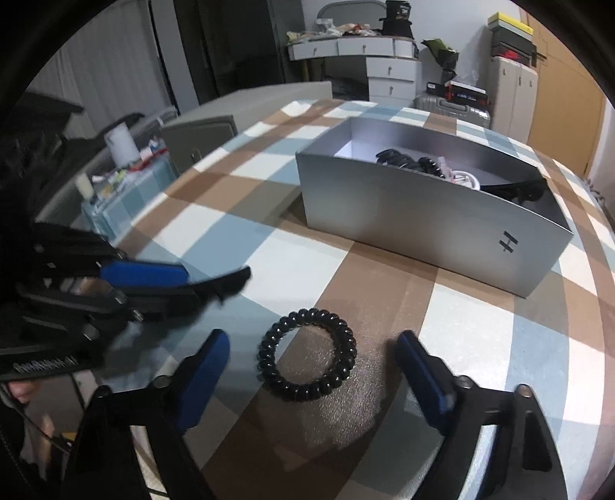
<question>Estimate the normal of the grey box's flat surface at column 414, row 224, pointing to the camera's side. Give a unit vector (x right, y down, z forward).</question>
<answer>[-0.48, 0.67, -0.56]</answer>
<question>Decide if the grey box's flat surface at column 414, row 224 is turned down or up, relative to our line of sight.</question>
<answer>down</answer>
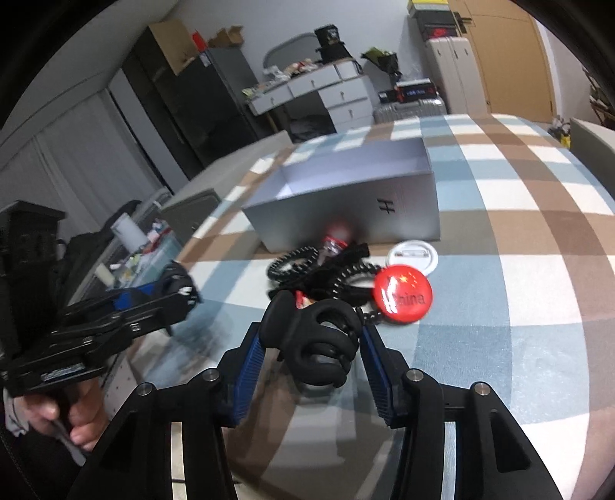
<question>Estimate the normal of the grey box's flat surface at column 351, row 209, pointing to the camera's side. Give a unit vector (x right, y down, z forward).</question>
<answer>[-0.34, 0.68, -0.65]</answer>
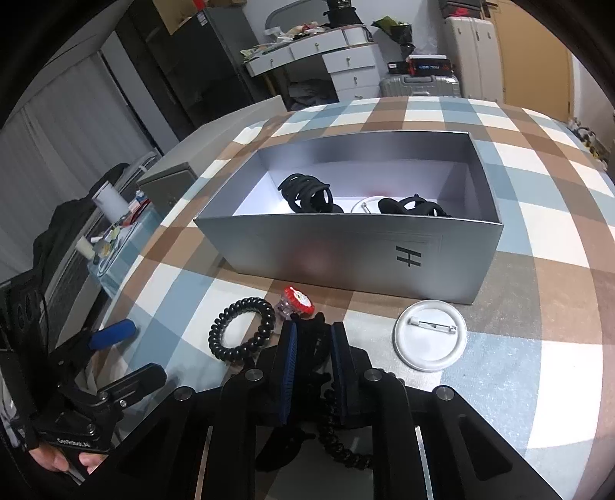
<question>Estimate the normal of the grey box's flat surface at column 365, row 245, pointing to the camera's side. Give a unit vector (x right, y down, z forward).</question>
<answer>[-0.36, 0.75, -0.55]</answer>
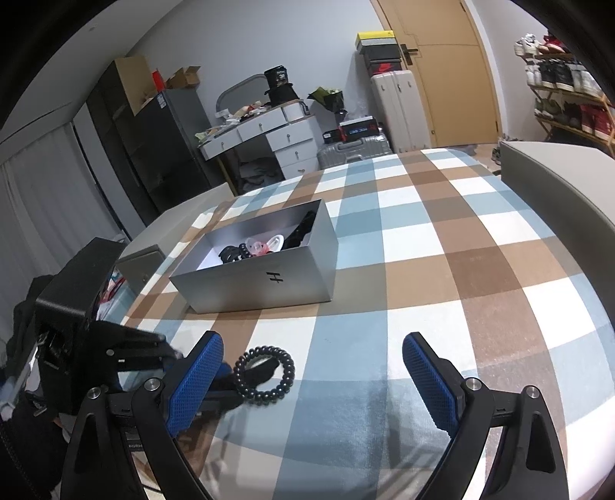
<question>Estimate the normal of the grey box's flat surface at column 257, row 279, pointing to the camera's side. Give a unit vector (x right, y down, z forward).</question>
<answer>[-0.17, 0.57, -0.80]</answer>
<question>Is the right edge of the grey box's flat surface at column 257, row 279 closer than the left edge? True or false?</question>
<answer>true</answer>
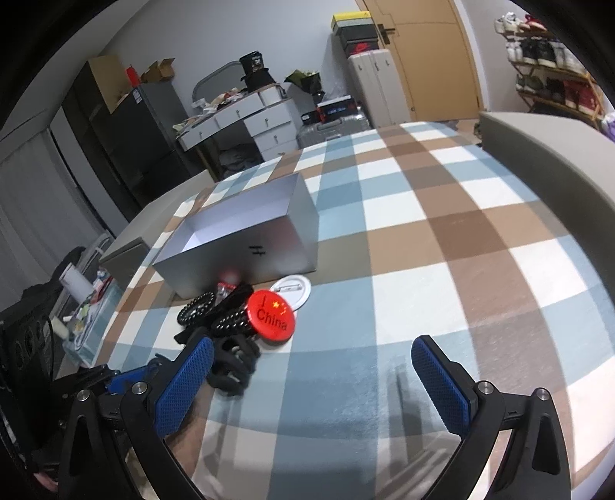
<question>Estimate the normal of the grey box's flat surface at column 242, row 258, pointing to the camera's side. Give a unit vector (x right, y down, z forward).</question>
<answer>[-0.08, 0.63, -0.77]</answer>
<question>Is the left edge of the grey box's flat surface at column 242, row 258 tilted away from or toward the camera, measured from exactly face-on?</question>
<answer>away</answer>
